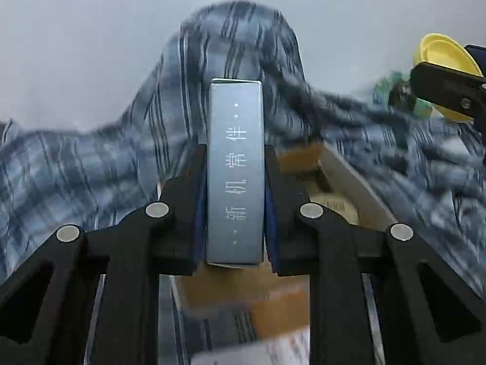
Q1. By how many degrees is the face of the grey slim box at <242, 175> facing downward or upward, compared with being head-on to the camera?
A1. 13 degrees up

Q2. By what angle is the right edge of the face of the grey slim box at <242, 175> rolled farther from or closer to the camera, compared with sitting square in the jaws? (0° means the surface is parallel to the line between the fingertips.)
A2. 3 degrees closer

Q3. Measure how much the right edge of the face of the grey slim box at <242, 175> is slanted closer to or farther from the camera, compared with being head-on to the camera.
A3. 1 degree closer

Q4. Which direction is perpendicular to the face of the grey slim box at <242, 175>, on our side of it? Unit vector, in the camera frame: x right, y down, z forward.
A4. [-0.02, -0.20, -0.98]

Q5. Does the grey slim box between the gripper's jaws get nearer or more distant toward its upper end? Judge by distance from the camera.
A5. more distant

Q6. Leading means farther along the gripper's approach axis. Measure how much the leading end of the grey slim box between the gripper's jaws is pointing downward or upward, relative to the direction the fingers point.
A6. 42 degrees up

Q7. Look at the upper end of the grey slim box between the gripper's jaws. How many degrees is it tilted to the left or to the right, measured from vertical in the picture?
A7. 1 degree right

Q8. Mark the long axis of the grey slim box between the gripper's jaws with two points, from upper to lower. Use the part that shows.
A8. <237, 79> and <234, 265>

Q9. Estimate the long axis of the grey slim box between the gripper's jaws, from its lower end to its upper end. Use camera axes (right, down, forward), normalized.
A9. [0.00, -0.98, 0.21]

